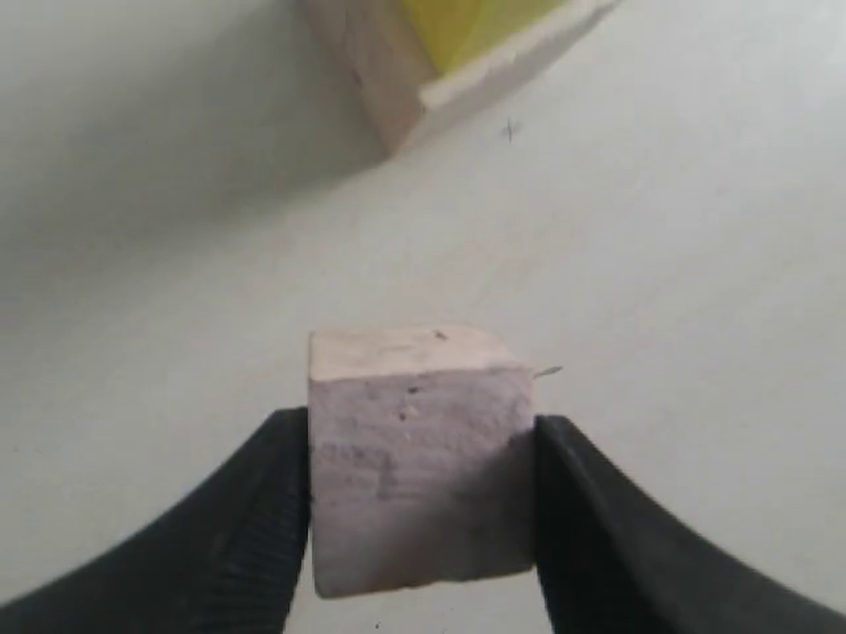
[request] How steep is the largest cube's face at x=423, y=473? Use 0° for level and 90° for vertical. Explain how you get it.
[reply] Normal (right, down, forward): x=0.14, y=0.11, z=-0.98
Up: x=0.19, y=0.09, z=-0.98
Result: 3°
